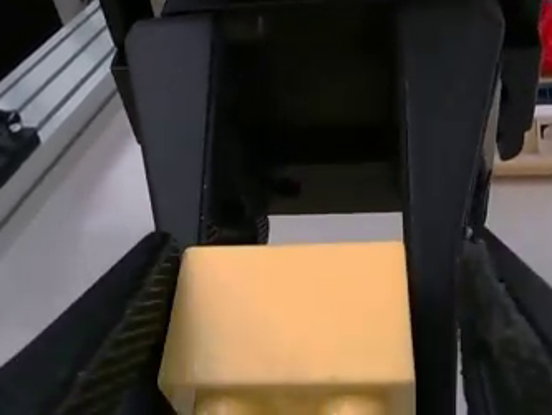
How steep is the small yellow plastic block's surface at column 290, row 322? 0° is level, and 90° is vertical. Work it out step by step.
Normal (right, down, forward): [-0.15, -0.45, -0.88]
Up: [-0.24, -0.73, -0.65]
Result: 22 degrees
